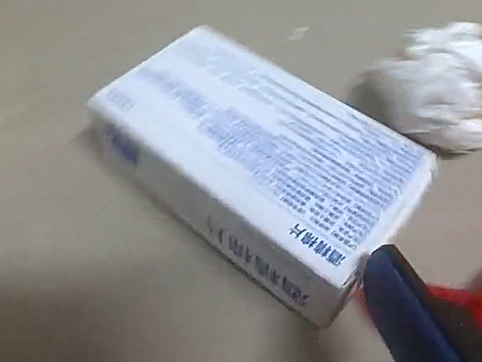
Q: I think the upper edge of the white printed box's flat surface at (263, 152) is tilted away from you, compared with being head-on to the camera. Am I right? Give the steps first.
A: Normal (right, down, forward): [-0.02, -0.58, -0.82]
Result: yes
